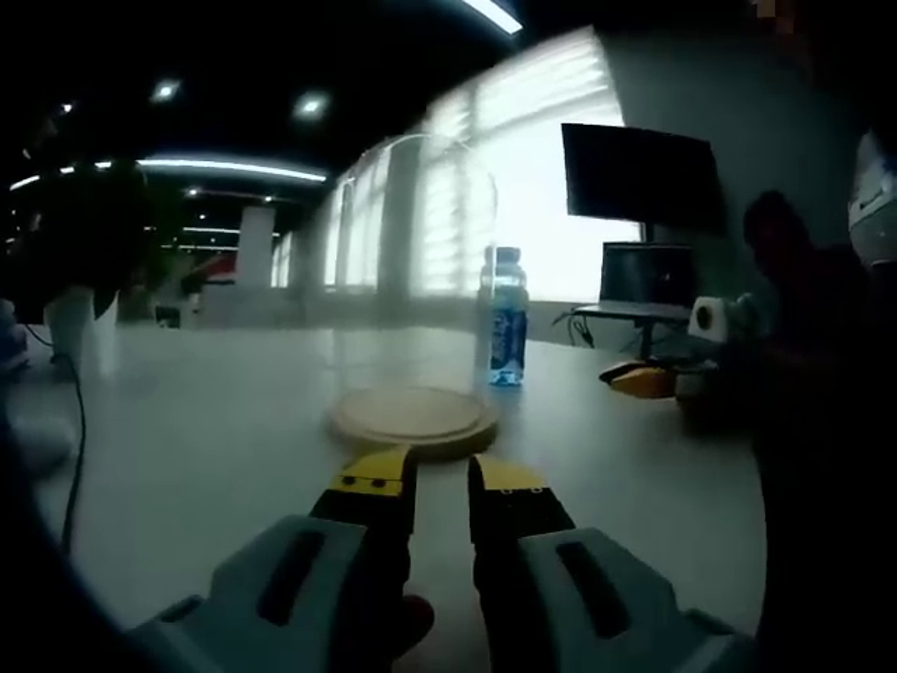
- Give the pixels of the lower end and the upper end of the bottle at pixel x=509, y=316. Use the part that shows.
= x=506, y=386 and x=510, y=247
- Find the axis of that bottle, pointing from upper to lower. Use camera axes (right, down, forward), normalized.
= [-0.02, 1.00, 0.05]
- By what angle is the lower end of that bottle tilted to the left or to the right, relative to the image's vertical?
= To the left by 1°
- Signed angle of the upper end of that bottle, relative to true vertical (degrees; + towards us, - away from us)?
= -3
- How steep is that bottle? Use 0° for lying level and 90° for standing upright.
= 86°
